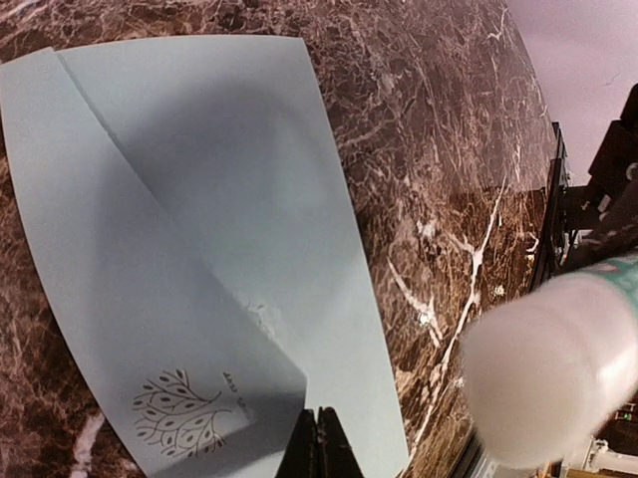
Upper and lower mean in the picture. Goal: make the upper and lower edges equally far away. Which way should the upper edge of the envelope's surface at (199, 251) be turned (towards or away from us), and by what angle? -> 0 degrees
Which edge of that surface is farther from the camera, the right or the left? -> the right edge
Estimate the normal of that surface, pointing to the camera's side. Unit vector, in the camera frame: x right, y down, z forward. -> (0.65, -0.03, -0.76)
